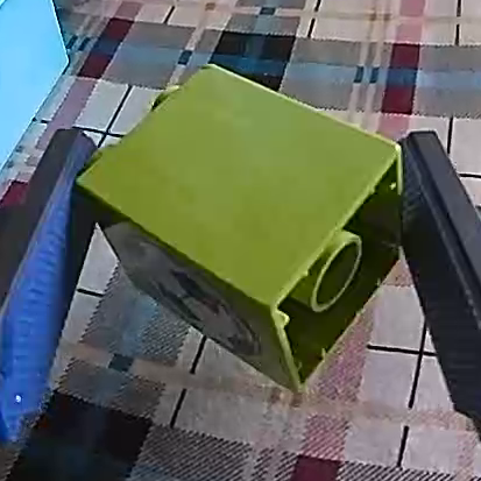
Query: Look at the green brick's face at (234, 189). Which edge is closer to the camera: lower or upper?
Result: the lower edge
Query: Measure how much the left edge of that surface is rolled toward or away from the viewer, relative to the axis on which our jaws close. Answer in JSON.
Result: {"direction": "away", "degrees": 9}
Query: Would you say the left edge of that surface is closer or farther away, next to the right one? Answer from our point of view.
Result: farther away
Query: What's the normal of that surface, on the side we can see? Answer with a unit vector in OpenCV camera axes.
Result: (-0.16, -0.53, -0.84)
